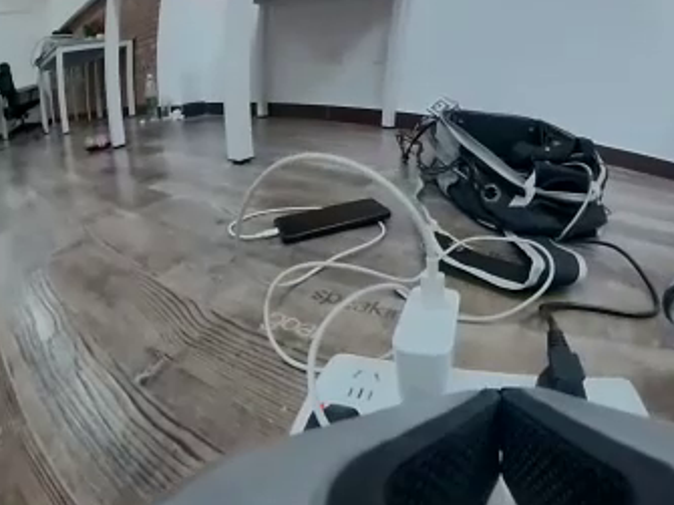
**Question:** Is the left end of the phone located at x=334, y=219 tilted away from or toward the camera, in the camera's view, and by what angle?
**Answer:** toward the camera by 12 degrees

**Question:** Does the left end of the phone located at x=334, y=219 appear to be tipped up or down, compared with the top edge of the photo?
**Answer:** down

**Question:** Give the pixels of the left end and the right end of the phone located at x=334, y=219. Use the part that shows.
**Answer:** x=275, y=231 and x=390, y=208

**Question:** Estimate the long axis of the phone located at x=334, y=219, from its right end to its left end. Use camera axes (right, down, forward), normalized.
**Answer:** [-0.95, 0.24, -0.19]

